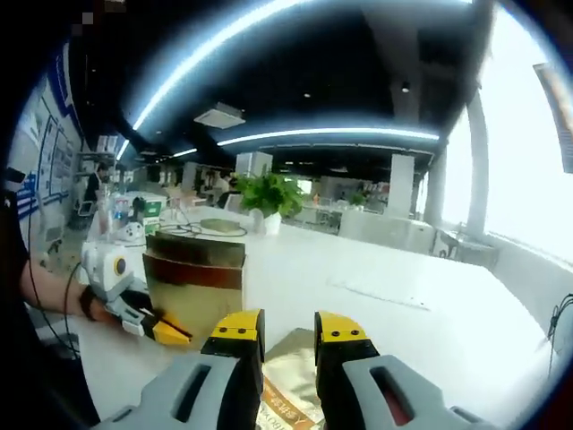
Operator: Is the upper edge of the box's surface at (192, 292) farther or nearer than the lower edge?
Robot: nearer
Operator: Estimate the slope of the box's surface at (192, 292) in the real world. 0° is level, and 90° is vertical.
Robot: 89 deg
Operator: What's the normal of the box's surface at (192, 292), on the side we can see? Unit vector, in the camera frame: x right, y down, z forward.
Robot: x=0.07, y=0.15, z=-0.99
